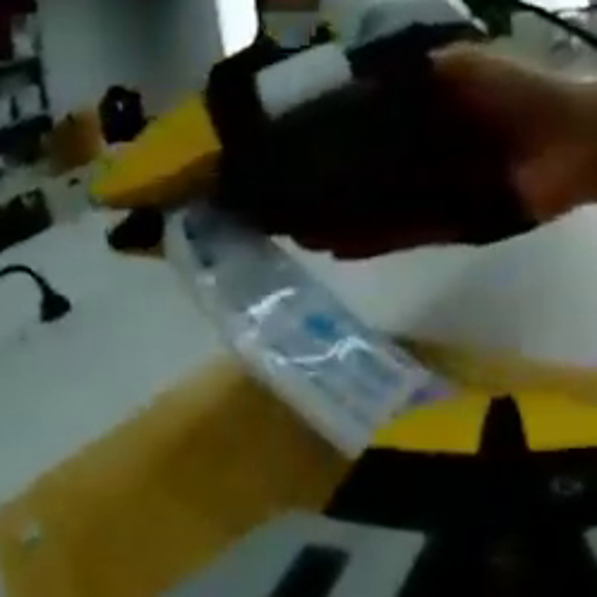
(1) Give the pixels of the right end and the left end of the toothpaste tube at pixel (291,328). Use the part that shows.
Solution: (415,433) and (179,210)
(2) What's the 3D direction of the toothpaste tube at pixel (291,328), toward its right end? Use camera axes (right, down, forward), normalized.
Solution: [0.71, 0.65, -0.27]
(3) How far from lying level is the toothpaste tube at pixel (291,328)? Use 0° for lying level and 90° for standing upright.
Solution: 41°
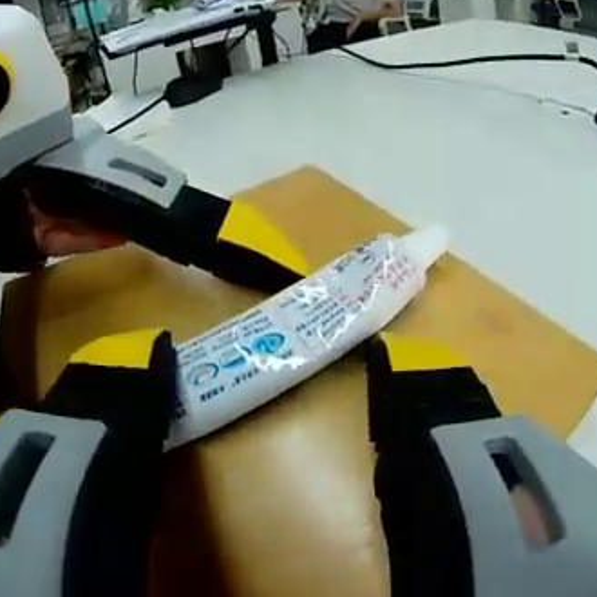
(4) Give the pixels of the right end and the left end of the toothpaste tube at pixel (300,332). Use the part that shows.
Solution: (441,226) and (148,418)
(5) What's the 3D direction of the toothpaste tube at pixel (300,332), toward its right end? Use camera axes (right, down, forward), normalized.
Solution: [0.81, -0.53, 0.25]
